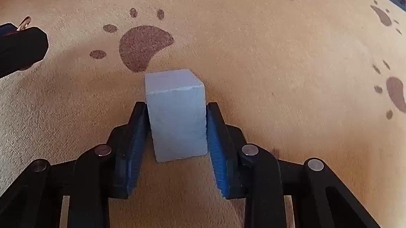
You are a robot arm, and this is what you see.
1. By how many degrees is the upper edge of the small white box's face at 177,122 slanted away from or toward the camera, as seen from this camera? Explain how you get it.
Normal (right, down, forward): [0.23, 0.33, -0.92]
Result: Toward the camera by 22°.
